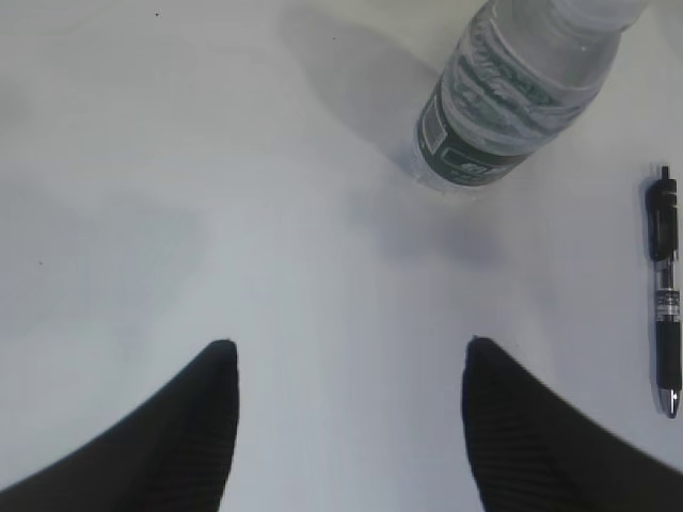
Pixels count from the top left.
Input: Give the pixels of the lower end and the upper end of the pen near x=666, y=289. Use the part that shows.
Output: x=670, y=417 and x=661, y=166
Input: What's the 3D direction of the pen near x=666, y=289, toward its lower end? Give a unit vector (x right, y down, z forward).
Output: (-0.04, 0.99, -0.11)
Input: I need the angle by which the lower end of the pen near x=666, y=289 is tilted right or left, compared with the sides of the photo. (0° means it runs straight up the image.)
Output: right by 2°
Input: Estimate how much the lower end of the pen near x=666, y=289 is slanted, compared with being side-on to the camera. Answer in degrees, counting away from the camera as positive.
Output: -4
